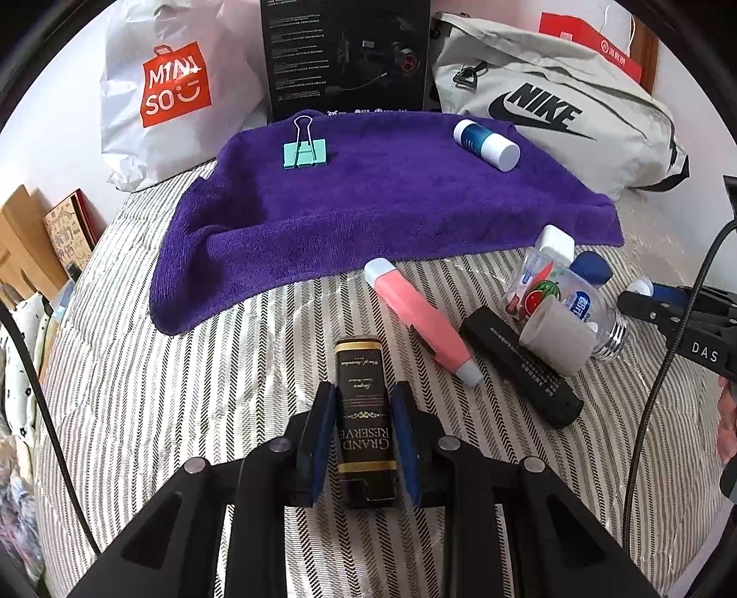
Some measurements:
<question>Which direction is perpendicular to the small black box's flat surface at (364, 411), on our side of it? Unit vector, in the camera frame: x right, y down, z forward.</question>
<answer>(0.03, -0.60, -0.80)</answer>
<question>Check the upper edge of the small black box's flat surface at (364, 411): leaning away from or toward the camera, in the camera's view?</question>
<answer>Away.</answer>
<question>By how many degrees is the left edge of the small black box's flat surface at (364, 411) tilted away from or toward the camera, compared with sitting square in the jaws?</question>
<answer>0°.</answer>
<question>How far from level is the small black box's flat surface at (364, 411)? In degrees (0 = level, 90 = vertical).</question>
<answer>2°.</answer>
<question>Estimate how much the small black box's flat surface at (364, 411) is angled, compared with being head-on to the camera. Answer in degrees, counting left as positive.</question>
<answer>-1</answer>
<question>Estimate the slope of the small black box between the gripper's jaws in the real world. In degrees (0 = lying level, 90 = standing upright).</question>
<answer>1°.</answer>
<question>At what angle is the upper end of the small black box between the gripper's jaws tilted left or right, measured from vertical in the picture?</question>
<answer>Left by 5°.</answer>
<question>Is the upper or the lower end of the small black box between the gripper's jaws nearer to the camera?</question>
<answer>Lower.</answer>
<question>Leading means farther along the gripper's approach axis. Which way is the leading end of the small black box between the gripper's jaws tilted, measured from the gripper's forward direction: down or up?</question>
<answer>Up.</answer>
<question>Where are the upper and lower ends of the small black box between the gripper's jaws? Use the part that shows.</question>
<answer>(357, 337) and (373, 508)</answer>
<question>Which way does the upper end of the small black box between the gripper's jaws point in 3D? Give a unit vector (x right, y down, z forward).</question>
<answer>(-0.10, -0.80, 0.59)</answer>
